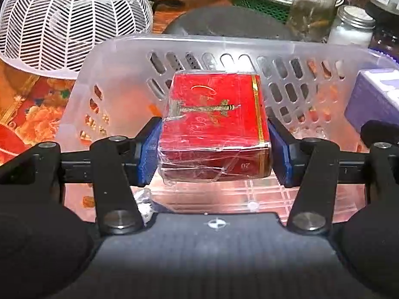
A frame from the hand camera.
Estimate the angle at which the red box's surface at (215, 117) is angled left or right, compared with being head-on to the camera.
0°
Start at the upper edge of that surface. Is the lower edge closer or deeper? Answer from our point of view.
closer
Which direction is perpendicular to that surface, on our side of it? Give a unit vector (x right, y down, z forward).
x=-0.03, y=-0.67, z=-0.74
